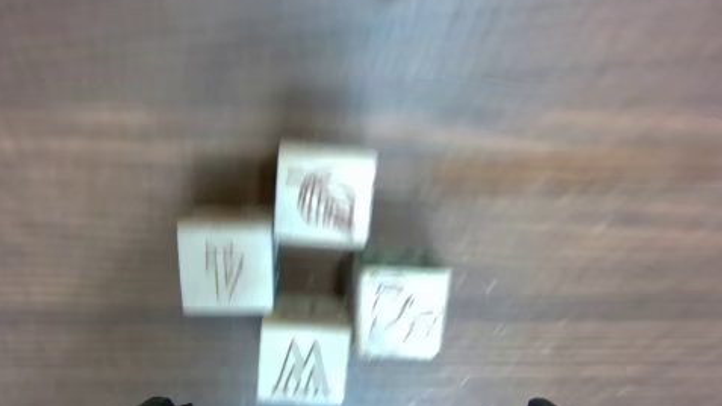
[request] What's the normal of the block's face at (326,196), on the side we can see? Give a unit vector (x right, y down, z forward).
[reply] [0.09, 0.17, -0.98]
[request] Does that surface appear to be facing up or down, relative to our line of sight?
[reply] down
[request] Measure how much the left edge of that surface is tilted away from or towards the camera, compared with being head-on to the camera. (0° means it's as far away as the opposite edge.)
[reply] towards by 1°
